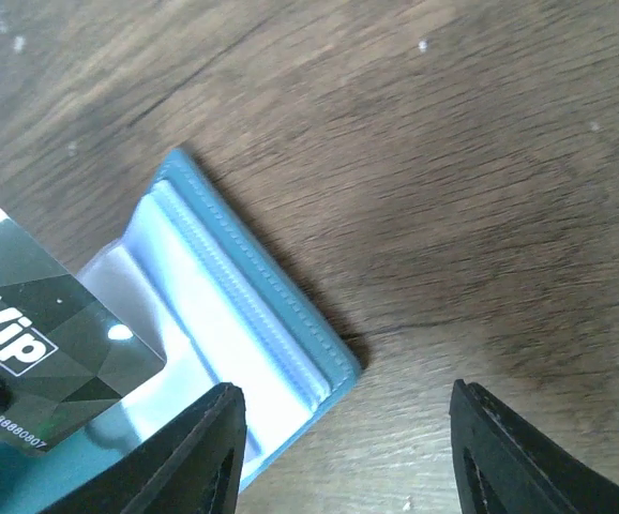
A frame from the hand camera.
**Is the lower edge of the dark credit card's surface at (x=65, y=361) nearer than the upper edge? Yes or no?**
no

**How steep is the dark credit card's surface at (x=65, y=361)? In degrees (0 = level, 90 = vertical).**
54°

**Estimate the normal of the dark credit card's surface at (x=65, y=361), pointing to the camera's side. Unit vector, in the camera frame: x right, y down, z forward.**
[0.34, 0.32, -0.89]

